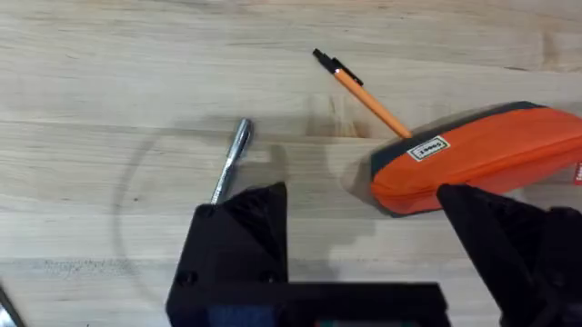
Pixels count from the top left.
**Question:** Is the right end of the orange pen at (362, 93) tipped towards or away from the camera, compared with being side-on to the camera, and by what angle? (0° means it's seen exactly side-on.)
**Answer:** 7° away.

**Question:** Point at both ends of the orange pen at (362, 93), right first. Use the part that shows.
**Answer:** (409, 138) and (315, 49)

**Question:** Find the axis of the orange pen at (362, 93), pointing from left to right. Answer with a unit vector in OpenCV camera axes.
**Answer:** x=0.74, y=0.66, z=0.09

